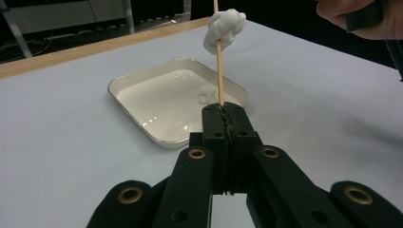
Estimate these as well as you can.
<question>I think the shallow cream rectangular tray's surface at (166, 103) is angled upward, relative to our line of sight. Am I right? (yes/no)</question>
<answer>yes</answer>
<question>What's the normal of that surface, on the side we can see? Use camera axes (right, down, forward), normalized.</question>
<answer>x=0.08, y=-0.75, z=-0.66</answer>
